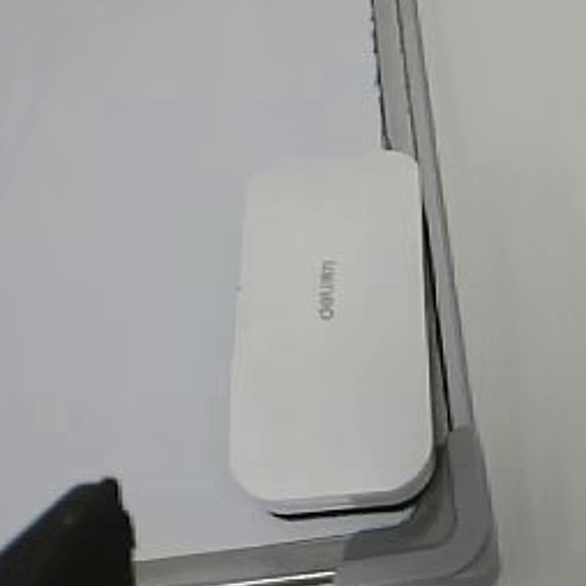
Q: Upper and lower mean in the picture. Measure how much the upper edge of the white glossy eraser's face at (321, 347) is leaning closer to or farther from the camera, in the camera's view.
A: 34 degrees farther from the camera
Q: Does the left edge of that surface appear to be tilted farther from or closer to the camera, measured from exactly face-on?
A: farther from the camera
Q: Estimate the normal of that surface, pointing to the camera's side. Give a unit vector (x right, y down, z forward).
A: x=-0.17, y=-0.59, z=-0.79
